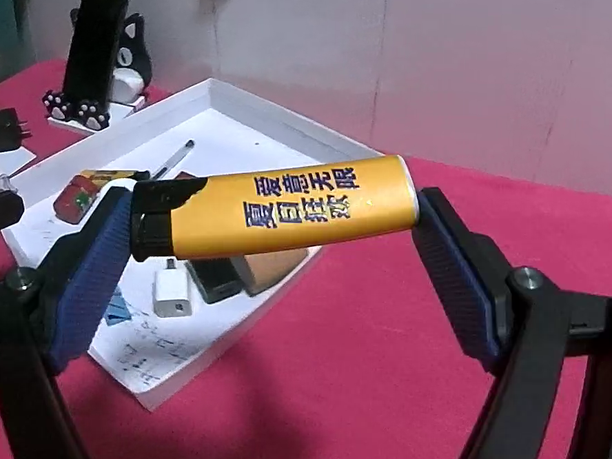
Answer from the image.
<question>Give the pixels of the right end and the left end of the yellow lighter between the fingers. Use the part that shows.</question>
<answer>[415, 186] and [128, 226]</answer>
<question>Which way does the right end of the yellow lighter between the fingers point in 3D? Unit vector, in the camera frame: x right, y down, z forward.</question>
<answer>x=0.98, y=-0.16, z=0.14</answer>
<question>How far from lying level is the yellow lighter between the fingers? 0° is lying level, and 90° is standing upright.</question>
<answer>2 degrees</answer>
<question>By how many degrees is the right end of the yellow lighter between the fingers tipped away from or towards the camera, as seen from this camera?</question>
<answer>4 degrees away from the camera</answer>
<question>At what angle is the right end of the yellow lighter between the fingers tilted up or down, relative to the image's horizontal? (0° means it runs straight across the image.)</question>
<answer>8 degrees up</answer>
